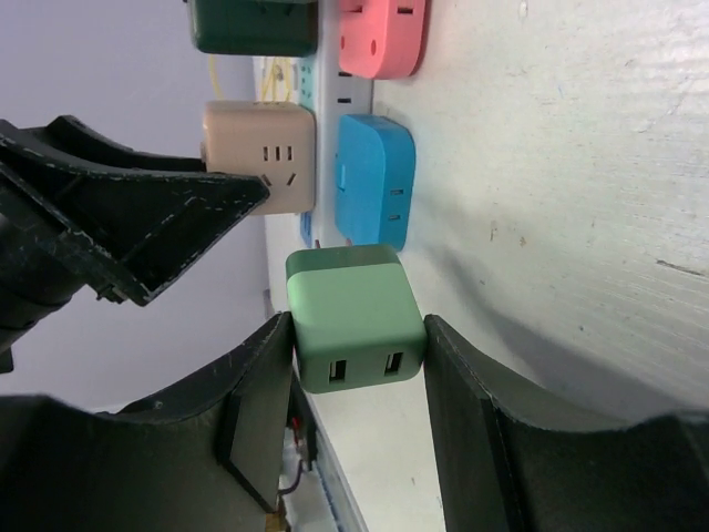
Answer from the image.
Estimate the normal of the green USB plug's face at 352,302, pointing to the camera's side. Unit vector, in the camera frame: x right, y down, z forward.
[0.06, -0.71, -0.70]
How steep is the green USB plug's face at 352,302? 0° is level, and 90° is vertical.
85°
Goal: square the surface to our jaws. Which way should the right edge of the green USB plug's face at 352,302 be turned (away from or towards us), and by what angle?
turn it towards us by 5°
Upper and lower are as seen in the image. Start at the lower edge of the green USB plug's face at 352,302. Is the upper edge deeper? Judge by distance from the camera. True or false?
true
